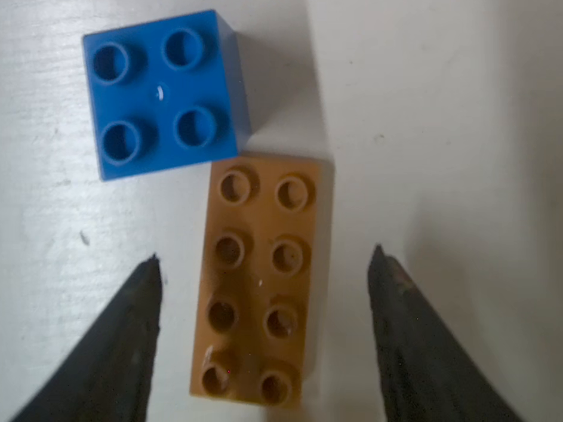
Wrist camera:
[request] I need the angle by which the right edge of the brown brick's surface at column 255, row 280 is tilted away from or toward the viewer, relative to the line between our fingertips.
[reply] toward by 3 deg
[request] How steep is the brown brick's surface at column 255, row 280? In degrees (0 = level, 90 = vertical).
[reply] 4 deg
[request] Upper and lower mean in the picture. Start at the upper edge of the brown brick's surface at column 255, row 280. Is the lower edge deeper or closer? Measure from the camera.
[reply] deeper
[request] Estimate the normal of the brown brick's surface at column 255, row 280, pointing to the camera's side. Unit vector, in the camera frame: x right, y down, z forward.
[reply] [0.02, 0.22, -0.98]
